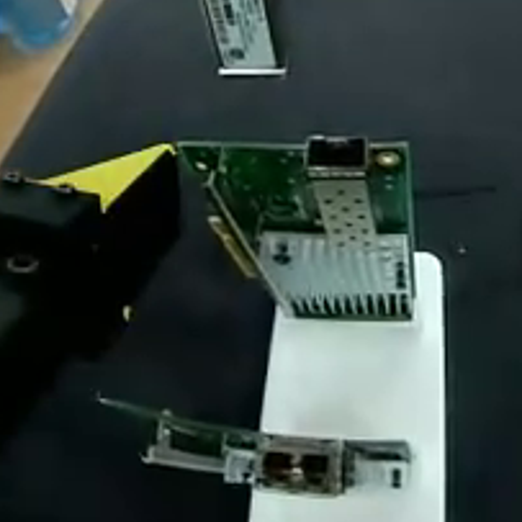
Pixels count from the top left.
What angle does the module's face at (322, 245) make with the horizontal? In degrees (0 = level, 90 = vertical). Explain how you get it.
Normal (right, down, forward): (-0.18, 0.89, -0.41)
Up: (-0.24, -0.42, -0.88)
Result: 88°

